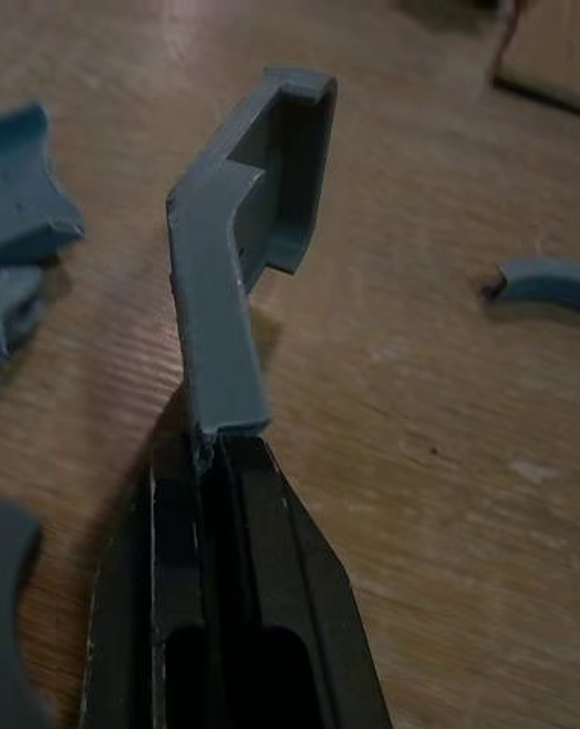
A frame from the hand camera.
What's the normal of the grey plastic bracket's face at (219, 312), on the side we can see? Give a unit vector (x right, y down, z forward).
(0.15, -0.46, -0.87)
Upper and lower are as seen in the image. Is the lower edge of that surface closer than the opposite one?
yep
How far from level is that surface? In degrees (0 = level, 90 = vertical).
14 degrees
